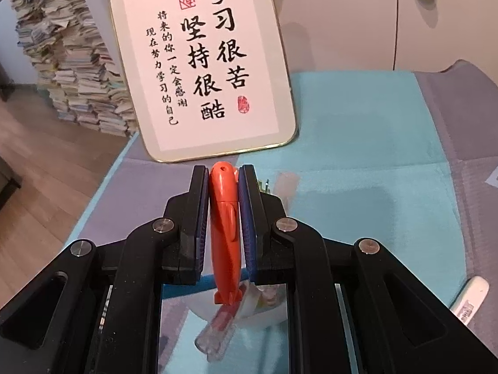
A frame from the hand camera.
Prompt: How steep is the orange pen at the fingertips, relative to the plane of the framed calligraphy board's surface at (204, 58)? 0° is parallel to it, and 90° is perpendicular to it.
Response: 29 degrees

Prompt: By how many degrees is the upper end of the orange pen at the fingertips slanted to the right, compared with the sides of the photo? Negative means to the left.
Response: -2

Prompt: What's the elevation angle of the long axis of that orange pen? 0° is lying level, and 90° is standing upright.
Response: 35 degrees

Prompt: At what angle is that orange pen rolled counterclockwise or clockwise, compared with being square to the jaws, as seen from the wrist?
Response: 3 degrees counterclockwise

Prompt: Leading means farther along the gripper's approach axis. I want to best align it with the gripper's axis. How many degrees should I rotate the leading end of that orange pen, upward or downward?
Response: turn it 58 degrees downward

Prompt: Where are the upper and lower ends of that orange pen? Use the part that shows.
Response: (223, 161) and (229, 304)

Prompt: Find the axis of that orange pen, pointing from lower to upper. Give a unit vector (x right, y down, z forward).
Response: x=-0.05, y=-1.00, z=-0.02

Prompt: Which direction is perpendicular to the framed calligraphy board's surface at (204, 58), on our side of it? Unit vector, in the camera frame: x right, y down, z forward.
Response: x=-0.05, y=0.51, z=-0.86

